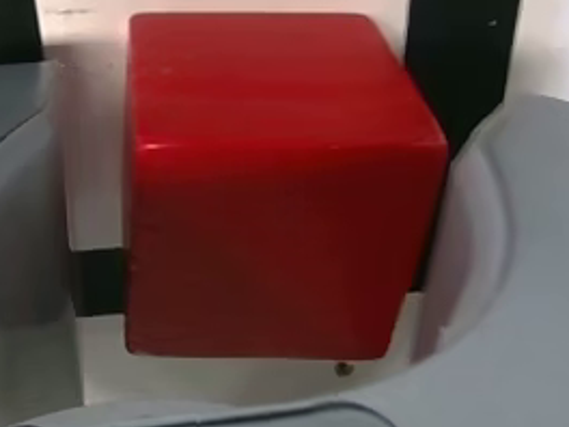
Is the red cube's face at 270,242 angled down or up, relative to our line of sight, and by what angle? 39 degrees down
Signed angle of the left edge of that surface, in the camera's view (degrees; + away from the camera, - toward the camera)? -11
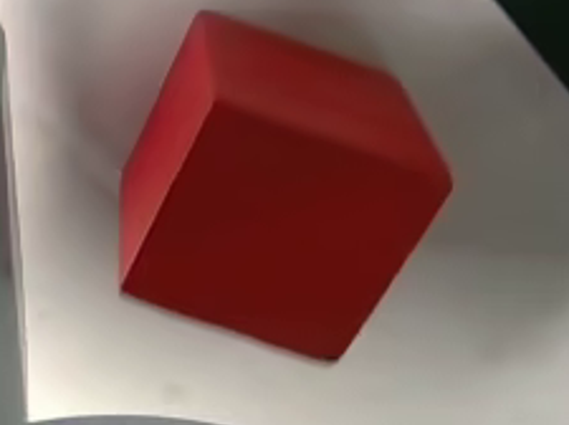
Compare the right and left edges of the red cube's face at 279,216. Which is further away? Right
